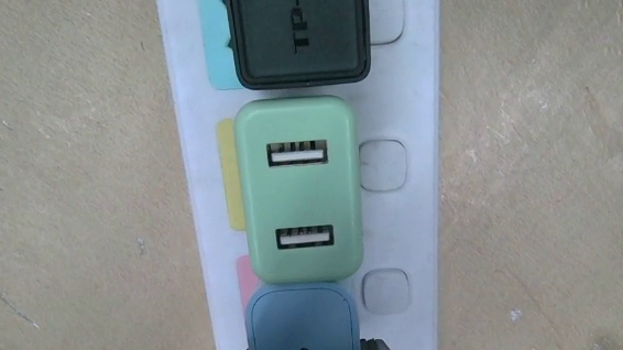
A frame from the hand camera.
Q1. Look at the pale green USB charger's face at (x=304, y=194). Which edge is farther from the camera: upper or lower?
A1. Lower

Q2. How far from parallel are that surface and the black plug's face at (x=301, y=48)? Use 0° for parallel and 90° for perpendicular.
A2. 4 degrees

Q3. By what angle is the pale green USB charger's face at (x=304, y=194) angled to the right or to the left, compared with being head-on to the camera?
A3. Left by 2 degrees

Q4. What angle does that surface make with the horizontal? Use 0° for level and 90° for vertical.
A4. 2 degrees

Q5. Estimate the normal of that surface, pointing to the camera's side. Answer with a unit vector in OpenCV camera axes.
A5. x=-0.01, y=0.14, z=-0.99

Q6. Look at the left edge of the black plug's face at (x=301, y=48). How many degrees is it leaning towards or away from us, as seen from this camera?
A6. Away by 1 degree

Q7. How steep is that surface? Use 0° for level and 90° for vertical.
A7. 3 degrees

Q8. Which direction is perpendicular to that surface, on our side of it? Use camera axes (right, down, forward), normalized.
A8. x=0.00, y=0.21, z=-0.98

